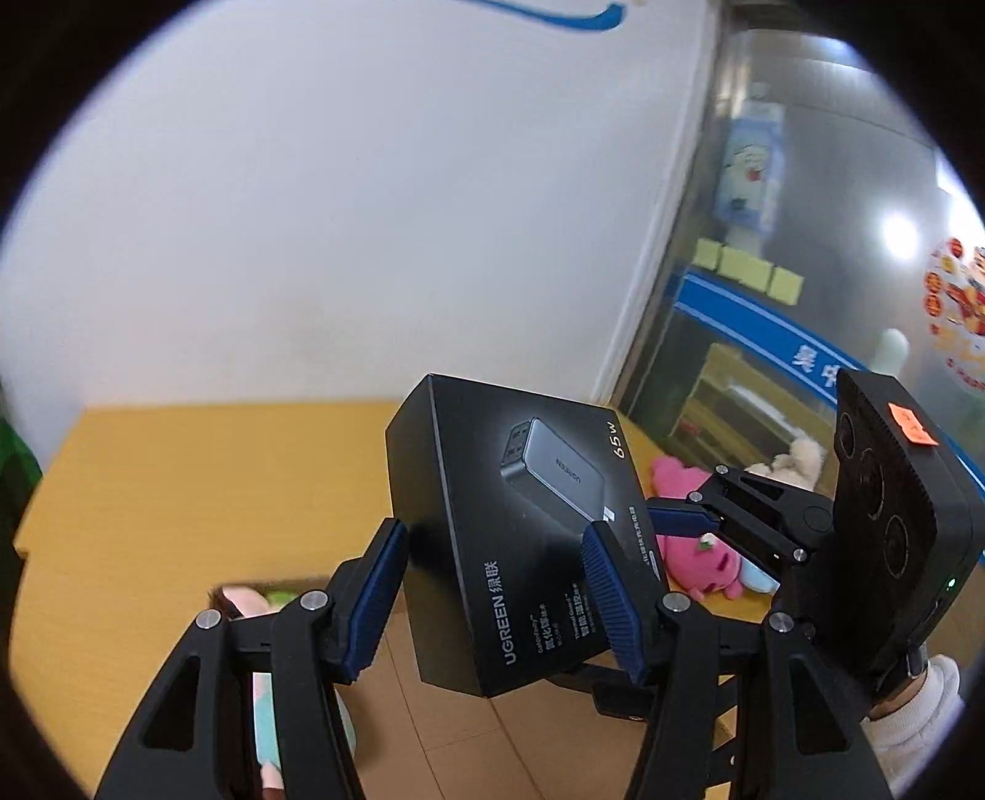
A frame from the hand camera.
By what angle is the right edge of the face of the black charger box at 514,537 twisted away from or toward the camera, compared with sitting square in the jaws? 29 deg away from the camera
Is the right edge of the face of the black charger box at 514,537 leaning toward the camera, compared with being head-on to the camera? no
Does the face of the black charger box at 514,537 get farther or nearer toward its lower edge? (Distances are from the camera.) nearer
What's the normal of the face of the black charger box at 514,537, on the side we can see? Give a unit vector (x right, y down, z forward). [0.50, -0.47, -0.72]
